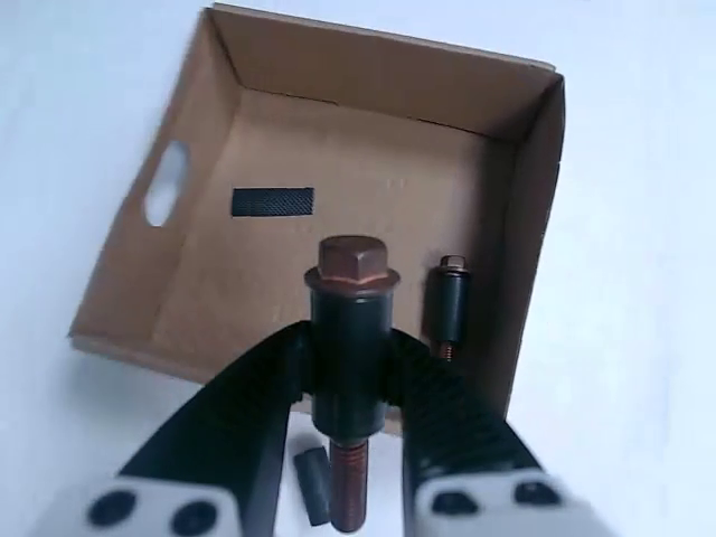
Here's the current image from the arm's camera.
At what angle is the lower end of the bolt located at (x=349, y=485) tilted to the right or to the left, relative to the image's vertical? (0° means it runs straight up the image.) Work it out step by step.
Ends: lower (x=348, y=533); upper (x=349, y=440)
Result: to the left by 1°
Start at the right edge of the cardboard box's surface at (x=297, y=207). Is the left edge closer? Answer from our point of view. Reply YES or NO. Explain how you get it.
Normal (right, down, forward): (-0.09, -0.28, -0.96)
Result: NO
